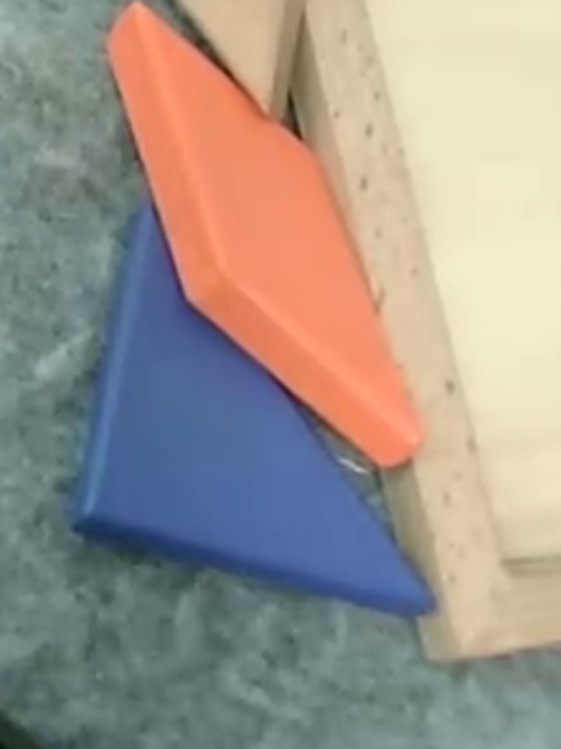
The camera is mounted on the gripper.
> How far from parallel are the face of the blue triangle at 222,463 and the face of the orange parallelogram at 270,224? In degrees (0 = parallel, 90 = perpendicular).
25 degrees.
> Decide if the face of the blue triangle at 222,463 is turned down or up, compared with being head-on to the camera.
Up.
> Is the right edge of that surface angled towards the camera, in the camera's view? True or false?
False.
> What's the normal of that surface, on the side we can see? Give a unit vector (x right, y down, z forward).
(0.44, -0.24, -0.86)
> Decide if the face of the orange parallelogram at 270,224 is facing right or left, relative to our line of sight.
Right.
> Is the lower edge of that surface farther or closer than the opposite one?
Closer.
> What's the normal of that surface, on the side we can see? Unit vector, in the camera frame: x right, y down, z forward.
(0.70, -0.43, -0.57)
